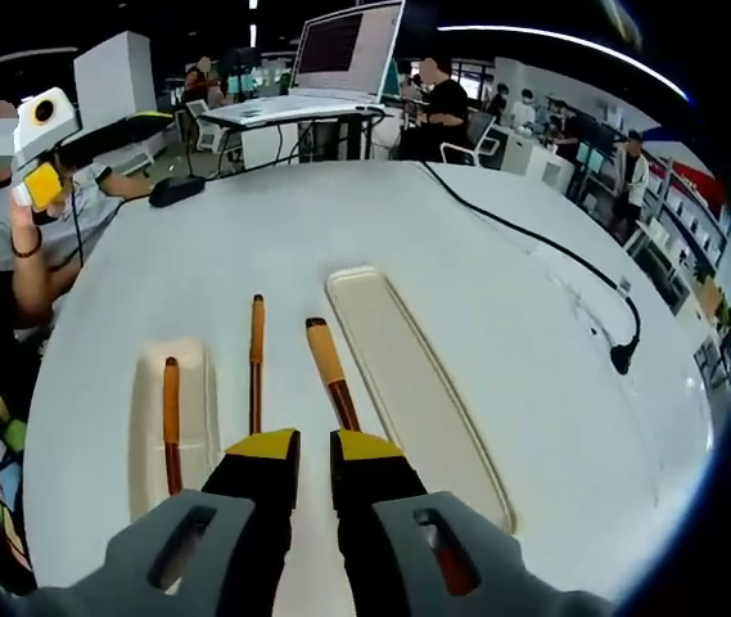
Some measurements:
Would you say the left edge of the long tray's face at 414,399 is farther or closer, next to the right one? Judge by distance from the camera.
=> closer
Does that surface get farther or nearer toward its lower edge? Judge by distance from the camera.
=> nearer
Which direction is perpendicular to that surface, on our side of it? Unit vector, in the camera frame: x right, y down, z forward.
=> [0.12, -0.67, -0.73]
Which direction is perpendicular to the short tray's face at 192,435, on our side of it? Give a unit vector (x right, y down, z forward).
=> [0.12, -0.66, -0.74]
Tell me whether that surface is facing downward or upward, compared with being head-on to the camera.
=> up
